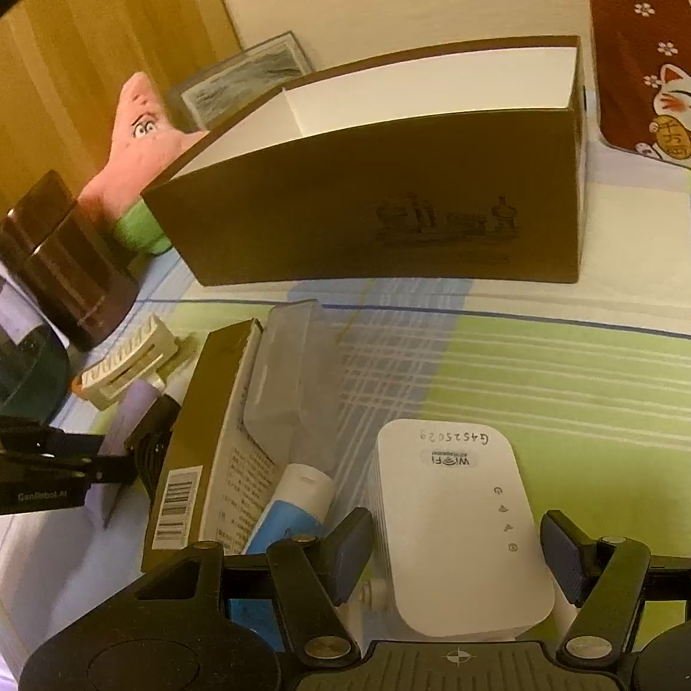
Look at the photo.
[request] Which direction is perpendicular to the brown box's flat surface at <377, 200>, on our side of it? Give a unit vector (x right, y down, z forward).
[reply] [-0.36, 0.78, -0.51]
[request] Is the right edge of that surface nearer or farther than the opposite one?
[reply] Nearer.
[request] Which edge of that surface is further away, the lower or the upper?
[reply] The lower edge.
